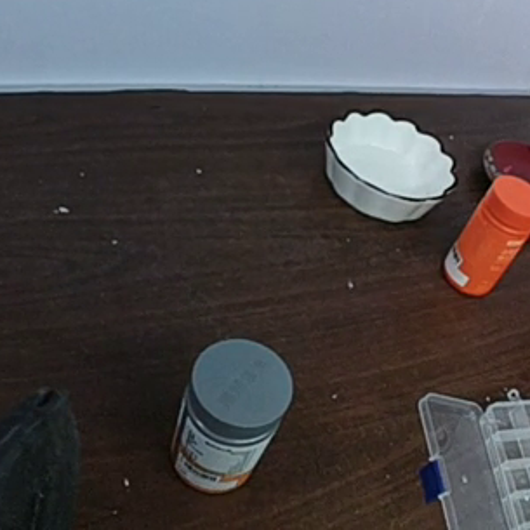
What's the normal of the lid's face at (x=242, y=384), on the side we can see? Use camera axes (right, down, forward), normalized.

[0.22, -0.62, -0.75]

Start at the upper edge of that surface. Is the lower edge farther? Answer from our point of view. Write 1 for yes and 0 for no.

0

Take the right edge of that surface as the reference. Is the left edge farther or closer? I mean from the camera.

closer

